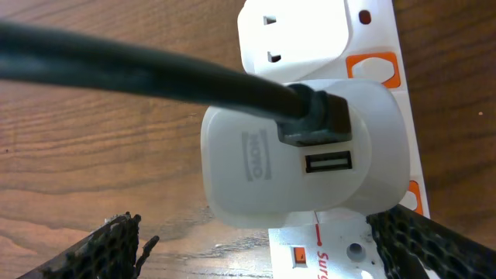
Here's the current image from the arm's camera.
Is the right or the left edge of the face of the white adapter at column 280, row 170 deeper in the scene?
Left

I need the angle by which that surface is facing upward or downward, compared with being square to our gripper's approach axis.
27° up

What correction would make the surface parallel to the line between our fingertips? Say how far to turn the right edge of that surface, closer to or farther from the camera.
Turn it 17° farther from the camera

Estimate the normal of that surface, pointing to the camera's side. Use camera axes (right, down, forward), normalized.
(-0.29, -0.05, -0.95)

